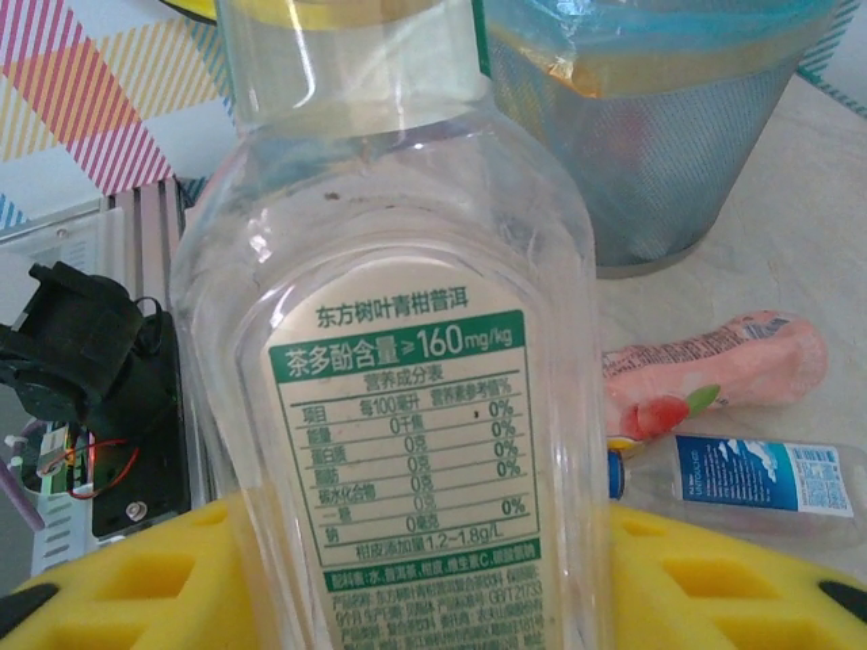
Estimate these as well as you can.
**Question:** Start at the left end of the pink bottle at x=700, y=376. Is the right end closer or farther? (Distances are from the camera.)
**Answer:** farther

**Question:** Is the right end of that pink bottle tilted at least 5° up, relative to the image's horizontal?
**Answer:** yes

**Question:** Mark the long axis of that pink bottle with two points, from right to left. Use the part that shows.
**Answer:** x=822, y=338 and x=596, y=409

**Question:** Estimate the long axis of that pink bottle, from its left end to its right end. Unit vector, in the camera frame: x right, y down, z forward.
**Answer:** (0.96, -0.27, 0.09)

